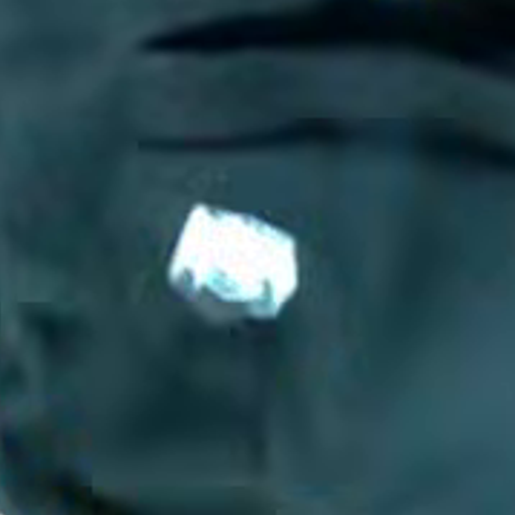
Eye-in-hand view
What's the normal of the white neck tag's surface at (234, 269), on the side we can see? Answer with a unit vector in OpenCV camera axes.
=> (-0.15, 0.46, -0.87)
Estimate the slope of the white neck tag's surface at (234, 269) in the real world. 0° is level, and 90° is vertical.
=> 1 degree
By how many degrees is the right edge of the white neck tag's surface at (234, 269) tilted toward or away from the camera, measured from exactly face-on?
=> 11 degrees toward
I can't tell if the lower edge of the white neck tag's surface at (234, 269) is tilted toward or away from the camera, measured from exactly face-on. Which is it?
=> Away
